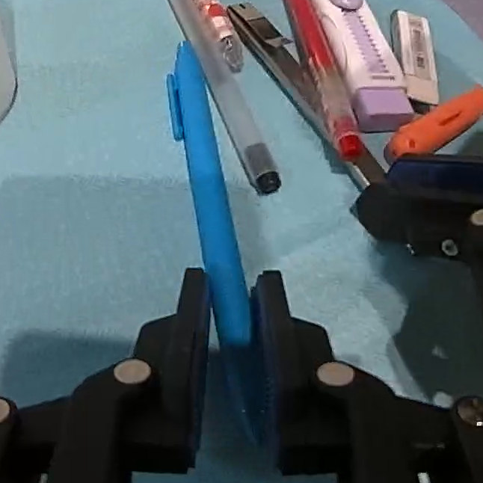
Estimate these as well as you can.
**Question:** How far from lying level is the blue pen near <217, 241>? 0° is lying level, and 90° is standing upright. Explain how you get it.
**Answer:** Ends: lower <257, 436>; upper <180, 43>
Axis, upper to lower (right, down, forward): (0.20, 0.90, -0.38)
Up: (0.12, -0.40, -0.91)
Result: 1 degree

